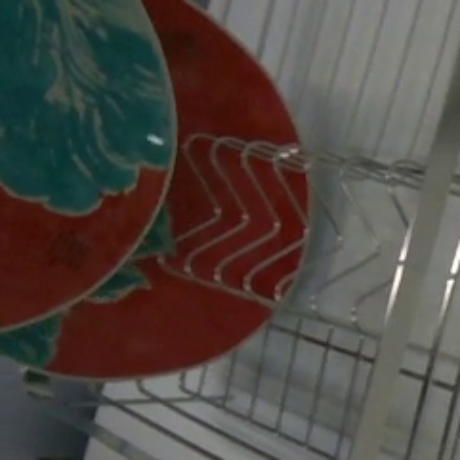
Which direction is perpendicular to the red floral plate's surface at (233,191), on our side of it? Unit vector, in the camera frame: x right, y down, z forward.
[0.14, 0.04, -0.99]
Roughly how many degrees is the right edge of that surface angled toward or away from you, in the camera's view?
8° away
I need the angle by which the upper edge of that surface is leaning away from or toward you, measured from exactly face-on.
0°
